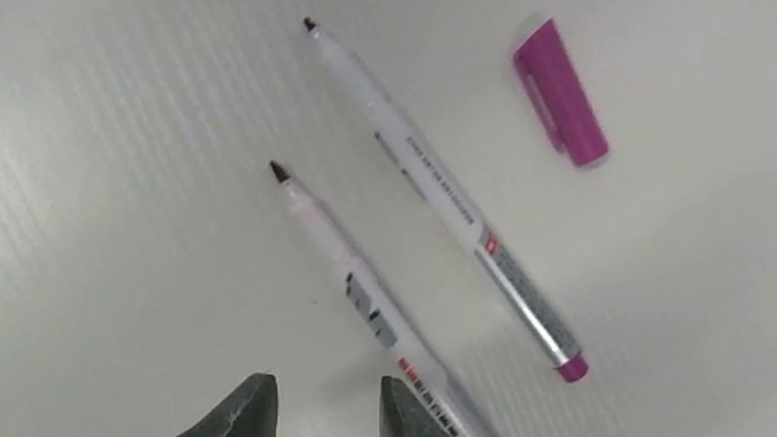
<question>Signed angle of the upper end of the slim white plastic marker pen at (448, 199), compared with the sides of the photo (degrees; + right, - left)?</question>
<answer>-38</answer>
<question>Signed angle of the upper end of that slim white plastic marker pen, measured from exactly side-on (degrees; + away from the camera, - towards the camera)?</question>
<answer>-4</answer>
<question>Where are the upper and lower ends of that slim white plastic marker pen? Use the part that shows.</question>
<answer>(307, 19) and (585, 375)</answer>
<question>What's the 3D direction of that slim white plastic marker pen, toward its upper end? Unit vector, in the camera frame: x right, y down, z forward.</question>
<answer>[-0.63, -0.78, -0.02]</answer>
